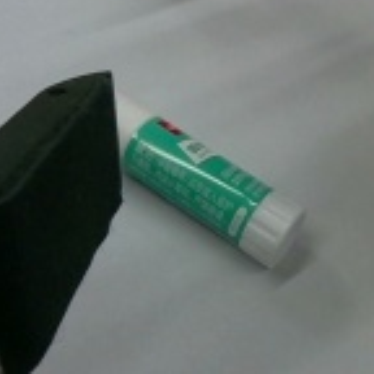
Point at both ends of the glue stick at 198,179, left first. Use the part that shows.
101,111 and 294,247

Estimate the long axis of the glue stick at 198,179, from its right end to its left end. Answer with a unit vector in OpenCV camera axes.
x=-0.77, y=-0.55, z=0.31

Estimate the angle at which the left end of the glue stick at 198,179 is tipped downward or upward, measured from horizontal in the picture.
35° upward

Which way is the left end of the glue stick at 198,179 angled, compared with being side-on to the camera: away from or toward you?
Away from me

